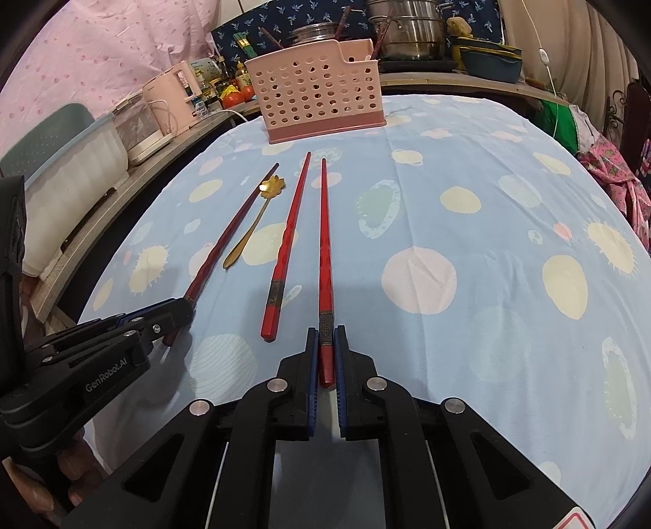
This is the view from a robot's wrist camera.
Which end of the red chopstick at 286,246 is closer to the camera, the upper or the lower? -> Lower.
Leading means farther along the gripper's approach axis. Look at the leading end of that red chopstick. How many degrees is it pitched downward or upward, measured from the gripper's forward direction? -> Up by 36 degrees.
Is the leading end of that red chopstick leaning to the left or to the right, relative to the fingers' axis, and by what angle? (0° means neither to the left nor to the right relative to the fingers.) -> Right by 3 degrees.
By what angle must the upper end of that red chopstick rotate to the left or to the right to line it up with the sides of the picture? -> Turn it left by 13 degrees.
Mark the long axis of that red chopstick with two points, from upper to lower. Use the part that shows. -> 309,152 and 267,341
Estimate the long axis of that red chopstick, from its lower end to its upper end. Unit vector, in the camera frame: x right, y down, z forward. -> x=0.05, y=-0.75, z=0.66
